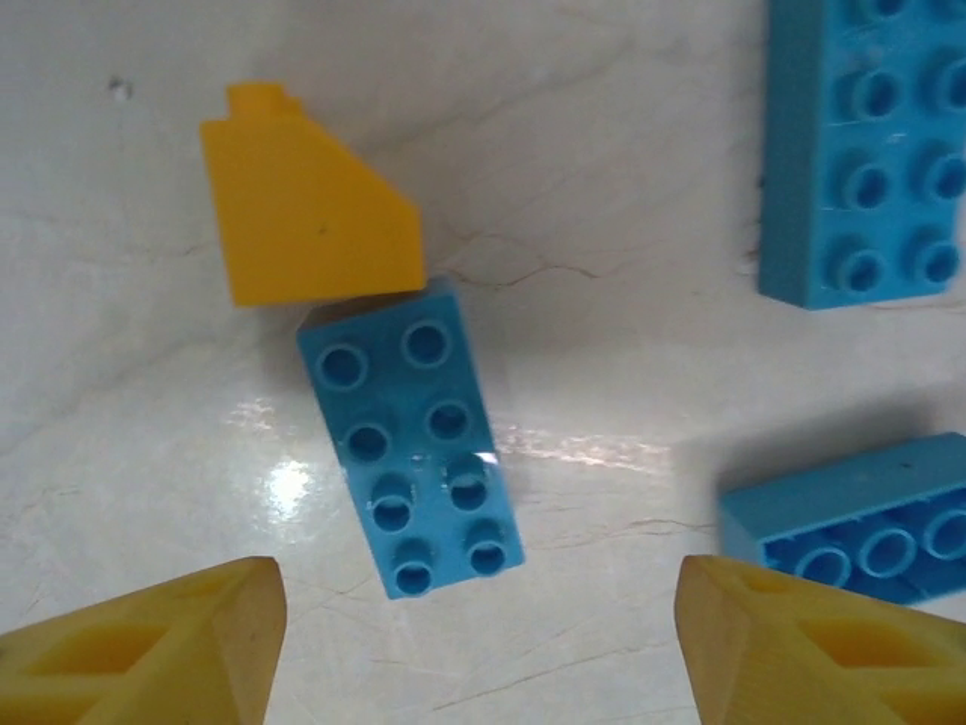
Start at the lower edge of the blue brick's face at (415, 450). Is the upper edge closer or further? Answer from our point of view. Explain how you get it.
Normal (right, down, forward): (0.15, 0.32, -0.94)
Result: closer

